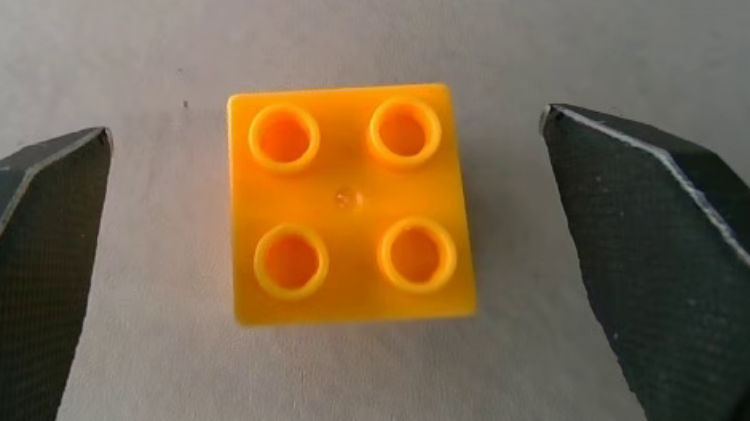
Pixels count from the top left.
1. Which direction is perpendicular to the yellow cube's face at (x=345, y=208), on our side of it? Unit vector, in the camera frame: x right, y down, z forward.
[0.06, -0.05, -1.00]
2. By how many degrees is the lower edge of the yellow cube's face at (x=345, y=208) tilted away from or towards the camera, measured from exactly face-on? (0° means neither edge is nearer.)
3° towards.
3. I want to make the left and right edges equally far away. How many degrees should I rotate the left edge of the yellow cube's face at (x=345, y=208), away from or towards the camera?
Turn it 1° away from the camera.
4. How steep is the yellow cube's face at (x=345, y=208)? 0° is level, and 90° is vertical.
5°.
